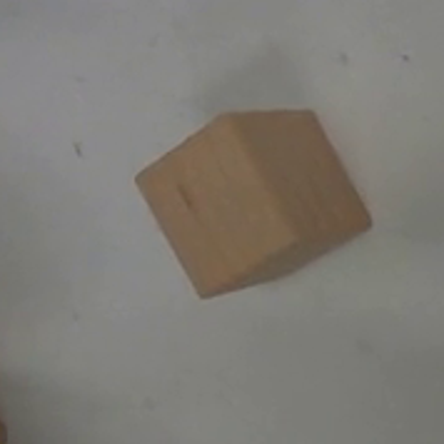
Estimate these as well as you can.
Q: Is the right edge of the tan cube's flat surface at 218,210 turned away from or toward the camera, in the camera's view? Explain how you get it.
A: Normal (right, down, forward): (-0.61, 0.14, -0.78)
Result: Toward.
